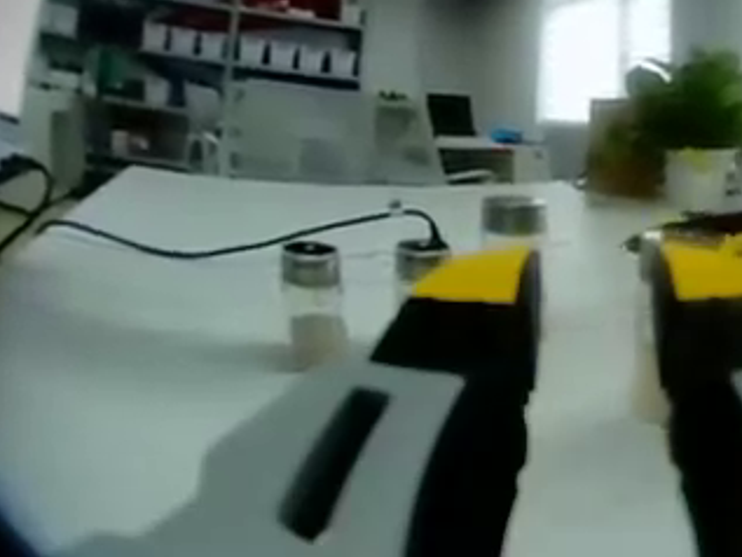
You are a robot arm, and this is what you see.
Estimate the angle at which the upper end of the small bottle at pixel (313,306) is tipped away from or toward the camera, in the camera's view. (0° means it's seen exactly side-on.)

Toward by 24°.

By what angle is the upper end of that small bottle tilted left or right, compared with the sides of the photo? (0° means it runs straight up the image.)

Left by 6°.

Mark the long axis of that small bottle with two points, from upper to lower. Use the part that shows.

(308,242) and (322,369)

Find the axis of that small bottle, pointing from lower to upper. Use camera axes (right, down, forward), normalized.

x=-0.01, y=-0.94, z=-0.34

